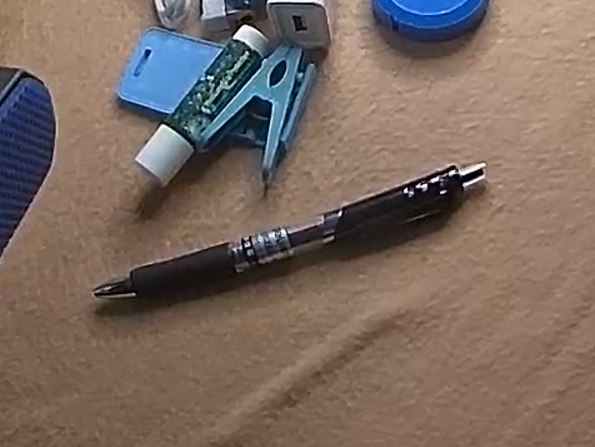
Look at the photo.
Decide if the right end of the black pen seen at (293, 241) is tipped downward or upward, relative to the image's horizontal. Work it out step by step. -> Ends: right (487, 171); left (94, 294)
Result: Upward
